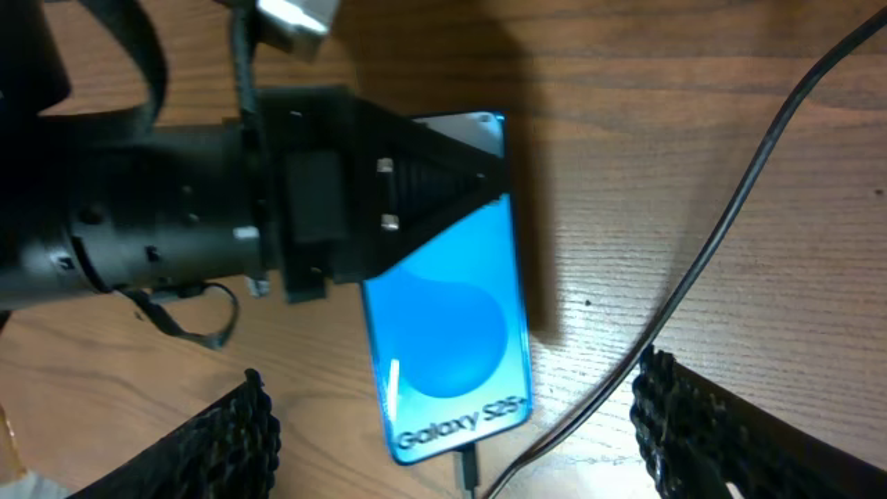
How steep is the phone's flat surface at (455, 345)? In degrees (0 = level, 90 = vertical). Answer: 42 degrees
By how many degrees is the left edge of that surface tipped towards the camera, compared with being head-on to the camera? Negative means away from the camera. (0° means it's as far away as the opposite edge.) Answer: 18
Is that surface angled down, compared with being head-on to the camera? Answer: Yes
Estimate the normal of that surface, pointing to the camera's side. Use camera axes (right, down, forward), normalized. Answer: [0.28, 0.12, -0.95]
